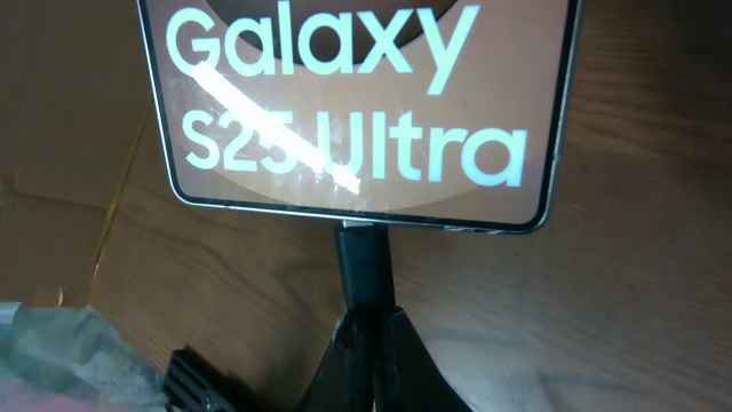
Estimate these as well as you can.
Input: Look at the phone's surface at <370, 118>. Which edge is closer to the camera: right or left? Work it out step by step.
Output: Normal (right, down, forward): (-0.23, 0.34, -0.91)
Result: right
